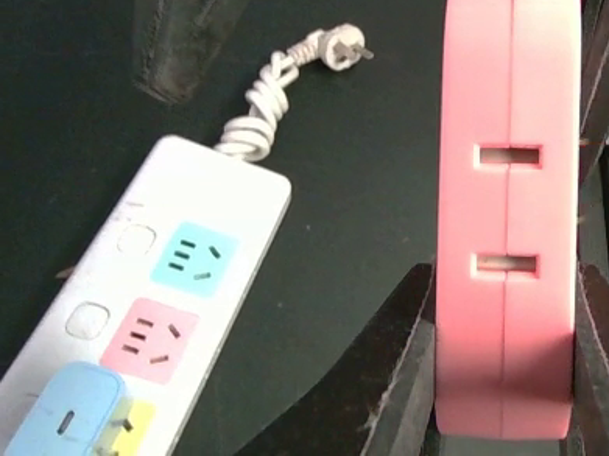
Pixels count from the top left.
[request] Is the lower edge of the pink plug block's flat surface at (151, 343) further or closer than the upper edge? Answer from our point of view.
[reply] Closer.
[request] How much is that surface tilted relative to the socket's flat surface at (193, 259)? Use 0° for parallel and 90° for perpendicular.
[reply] 0 degrees.
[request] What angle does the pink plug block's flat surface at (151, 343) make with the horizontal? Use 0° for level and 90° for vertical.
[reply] 3 degrees.
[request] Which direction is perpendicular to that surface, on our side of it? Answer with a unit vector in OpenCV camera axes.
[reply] (0.10, -0.30, -0.95)
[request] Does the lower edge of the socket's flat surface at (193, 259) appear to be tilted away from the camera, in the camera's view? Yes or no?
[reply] No.
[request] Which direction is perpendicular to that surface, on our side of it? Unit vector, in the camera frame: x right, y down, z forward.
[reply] (0.10, -0.30, -0.95)
